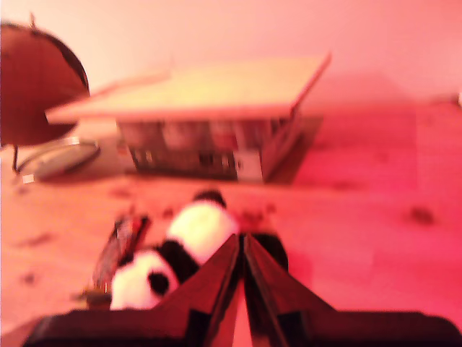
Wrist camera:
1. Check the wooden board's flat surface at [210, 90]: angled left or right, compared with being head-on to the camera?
left
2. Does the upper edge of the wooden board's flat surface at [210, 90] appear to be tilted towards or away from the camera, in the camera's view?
away
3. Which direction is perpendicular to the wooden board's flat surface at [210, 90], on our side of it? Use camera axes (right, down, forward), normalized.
(-0.18, -0.86, -0.48)
